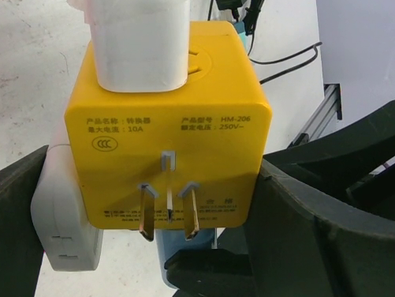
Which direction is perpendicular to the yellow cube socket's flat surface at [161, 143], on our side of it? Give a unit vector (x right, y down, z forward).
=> (0.11, 0.65, -0.75)
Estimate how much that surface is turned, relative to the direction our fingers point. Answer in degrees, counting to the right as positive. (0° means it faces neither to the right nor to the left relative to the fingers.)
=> 2
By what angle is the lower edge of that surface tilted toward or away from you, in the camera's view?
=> Away from me by 40 degrees.
